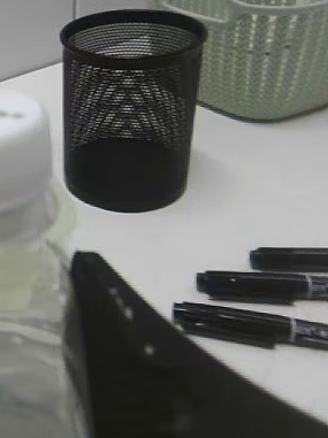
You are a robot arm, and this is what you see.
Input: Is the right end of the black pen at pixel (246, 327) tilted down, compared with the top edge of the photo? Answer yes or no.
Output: yes
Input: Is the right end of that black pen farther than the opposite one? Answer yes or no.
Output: yes
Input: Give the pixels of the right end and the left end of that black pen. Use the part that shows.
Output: (327, 338) and (172, 316)
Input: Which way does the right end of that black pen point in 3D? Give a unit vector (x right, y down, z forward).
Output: x=0.99, y=0.08, z=0.07
